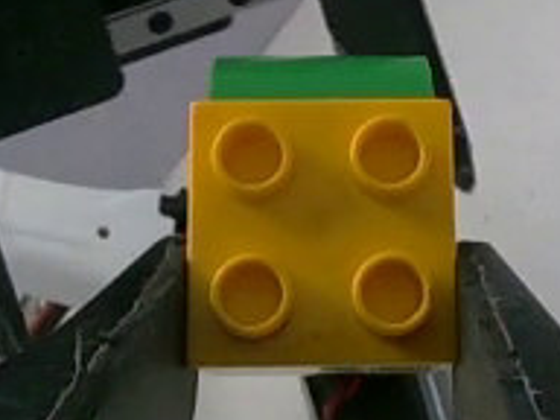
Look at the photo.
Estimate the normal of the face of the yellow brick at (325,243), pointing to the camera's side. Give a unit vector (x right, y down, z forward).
x=-0.07, y=-0.10, z=-0.99
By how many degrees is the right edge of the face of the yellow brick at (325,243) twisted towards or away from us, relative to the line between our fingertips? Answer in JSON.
{"direction": "away", "degrees": 1}
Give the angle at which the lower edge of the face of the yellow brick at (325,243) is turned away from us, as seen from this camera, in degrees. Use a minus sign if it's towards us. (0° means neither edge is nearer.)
-4
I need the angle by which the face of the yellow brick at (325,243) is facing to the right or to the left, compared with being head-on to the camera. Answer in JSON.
{"direction": "left", "degrees": 2}
